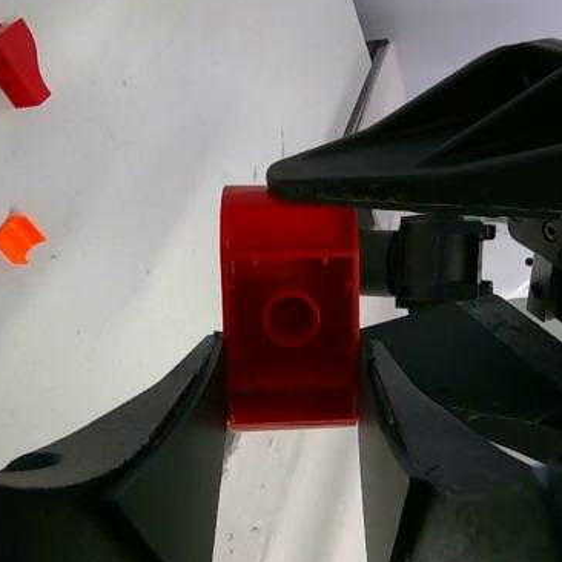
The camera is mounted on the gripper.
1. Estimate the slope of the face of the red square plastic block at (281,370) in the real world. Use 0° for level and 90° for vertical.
59°
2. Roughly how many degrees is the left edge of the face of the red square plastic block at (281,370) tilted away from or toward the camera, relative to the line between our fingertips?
toward the camera by 7°
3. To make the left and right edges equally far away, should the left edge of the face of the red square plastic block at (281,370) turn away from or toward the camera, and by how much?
turn it away from the camera by 3°
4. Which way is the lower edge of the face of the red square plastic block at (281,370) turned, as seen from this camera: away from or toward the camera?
away from the camera
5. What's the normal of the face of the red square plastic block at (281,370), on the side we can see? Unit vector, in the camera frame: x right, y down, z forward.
[0.04, 0.12, -0.99]
